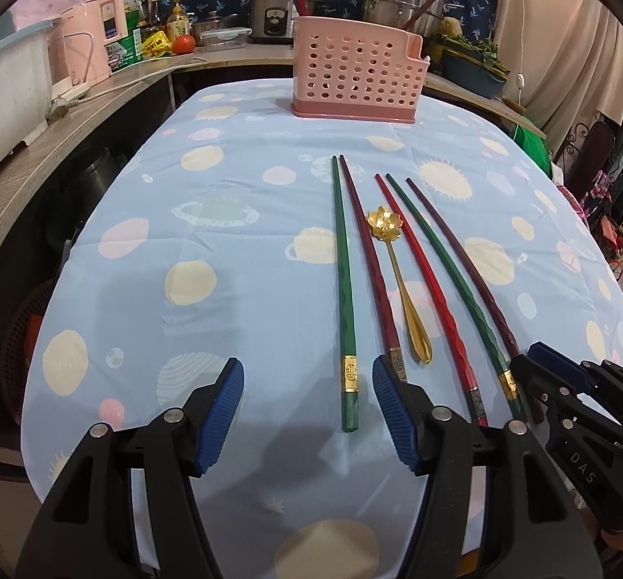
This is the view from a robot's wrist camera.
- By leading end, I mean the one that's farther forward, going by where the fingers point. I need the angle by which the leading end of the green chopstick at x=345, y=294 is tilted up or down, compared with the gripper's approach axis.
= 42 degrees up.
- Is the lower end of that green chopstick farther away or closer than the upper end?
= Closer.
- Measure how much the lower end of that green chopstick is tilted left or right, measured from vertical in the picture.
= 3 degrees right.
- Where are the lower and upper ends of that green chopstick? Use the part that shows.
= x=349, y=432 and x=334, y=156
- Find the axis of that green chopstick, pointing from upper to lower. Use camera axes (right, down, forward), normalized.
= x=-0.02, y=0.84, z=-0.54
